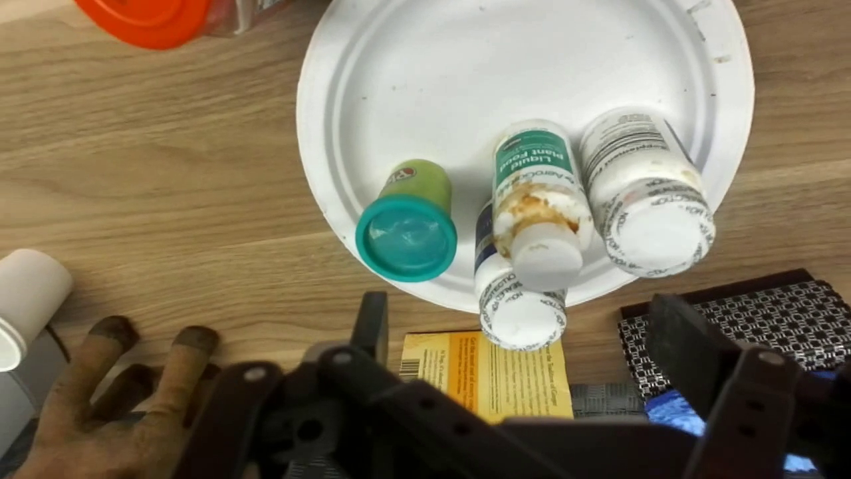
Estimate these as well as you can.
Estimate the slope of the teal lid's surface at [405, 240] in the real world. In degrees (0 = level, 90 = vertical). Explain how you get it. Normal (right, down, forward): x=-0.13, y=0.63, z=-0.76
Up: x=-0.10, y=0.60, z=-0.79
Result: 3°
